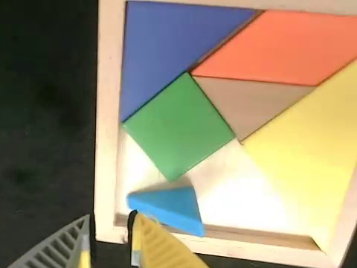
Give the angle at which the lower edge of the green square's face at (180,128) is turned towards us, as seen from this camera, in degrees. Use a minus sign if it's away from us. -15
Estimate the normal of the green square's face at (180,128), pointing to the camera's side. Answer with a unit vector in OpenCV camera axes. (0.08, 0.27, -0.96)
